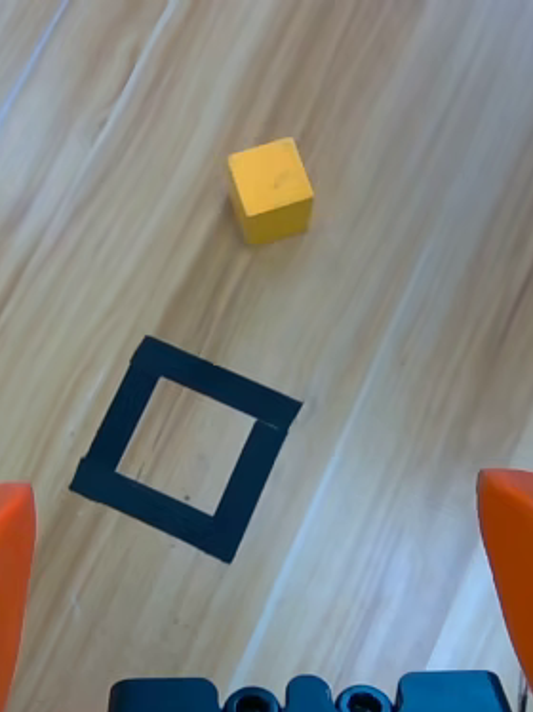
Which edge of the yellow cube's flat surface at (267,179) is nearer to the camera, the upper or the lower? Lower
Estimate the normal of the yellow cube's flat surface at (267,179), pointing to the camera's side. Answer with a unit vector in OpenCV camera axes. x=-0.01, y=-0.33, z=-0.95
